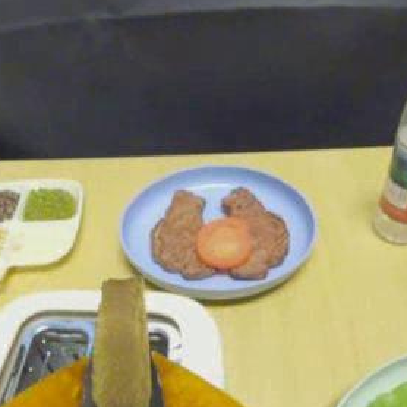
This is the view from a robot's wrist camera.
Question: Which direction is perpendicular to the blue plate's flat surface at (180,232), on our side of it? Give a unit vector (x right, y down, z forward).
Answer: (-0.02, -0.74, -0.67)

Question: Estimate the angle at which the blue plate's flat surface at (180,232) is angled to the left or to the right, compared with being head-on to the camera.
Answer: 4° to the left

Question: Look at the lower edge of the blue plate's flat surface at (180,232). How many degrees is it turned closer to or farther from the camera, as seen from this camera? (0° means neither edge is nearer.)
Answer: 44° closer to the camera

